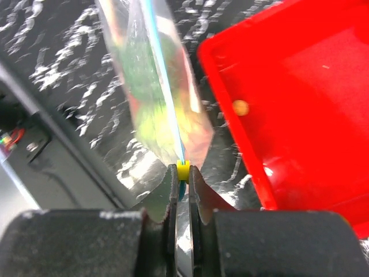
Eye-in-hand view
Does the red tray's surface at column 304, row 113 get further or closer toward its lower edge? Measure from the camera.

Closer

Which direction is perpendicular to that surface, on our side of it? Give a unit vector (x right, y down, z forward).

x=-0.24, y=-0.11, z=-0.97

